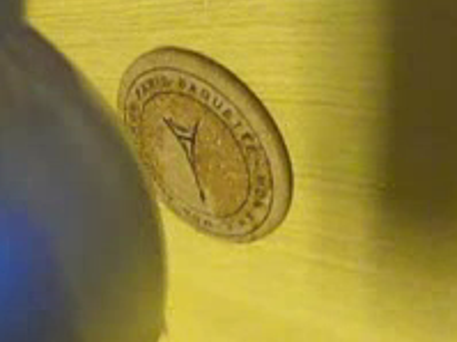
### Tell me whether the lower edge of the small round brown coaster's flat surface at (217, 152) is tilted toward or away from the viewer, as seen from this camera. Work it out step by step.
Normal (right, down, forward): x=-0.58, y=0.48, z=-0.66
Result: away from the viewer

